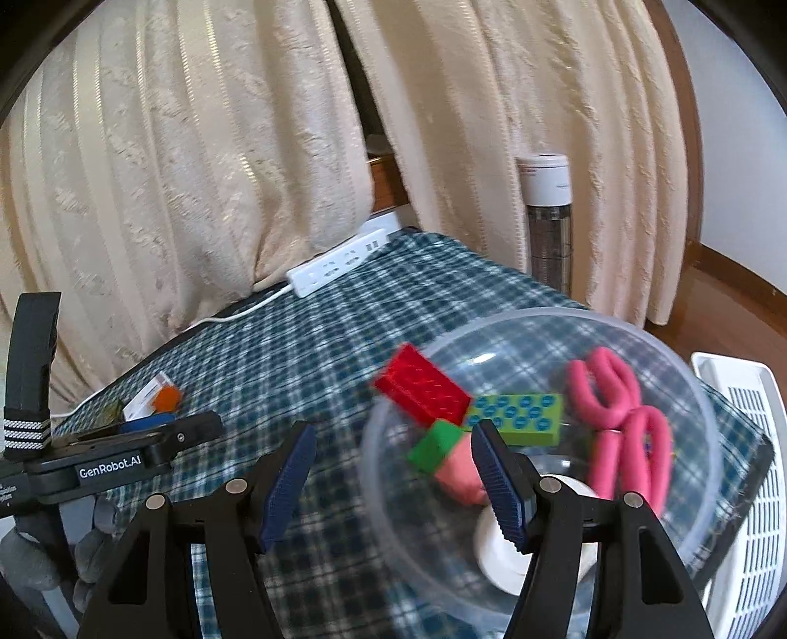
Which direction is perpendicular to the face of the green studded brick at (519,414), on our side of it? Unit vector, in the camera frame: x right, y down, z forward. x=-0.46, y=-0.79, z=-0.40
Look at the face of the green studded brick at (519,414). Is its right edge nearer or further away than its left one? nearer
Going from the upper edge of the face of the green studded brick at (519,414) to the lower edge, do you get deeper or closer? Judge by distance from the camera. closer
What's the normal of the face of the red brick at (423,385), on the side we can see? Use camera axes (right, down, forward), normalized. x=0.38, y=-0.46, z=-0.80
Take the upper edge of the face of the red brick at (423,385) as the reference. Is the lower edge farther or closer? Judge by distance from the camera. closer
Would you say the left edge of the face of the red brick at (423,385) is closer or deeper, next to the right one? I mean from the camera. closer
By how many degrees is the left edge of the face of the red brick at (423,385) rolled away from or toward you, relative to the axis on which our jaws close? 22° toward
